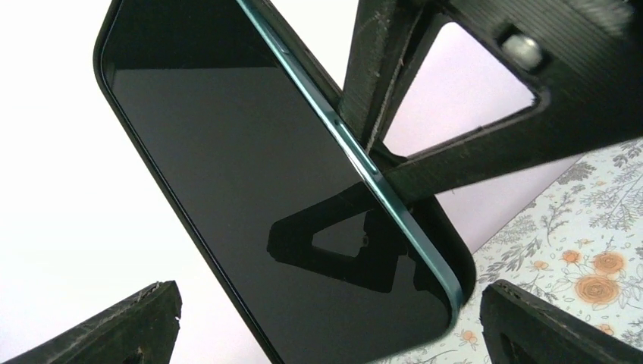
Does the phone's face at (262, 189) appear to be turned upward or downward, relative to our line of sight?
Downward.

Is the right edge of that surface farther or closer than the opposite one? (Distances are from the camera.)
Closer.

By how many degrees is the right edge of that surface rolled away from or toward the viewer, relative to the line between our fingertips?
Toward the viewer by 28 degrees.

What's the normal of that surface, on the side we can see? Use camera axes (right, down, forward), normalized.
(-0.48, 0.22, -0.85)

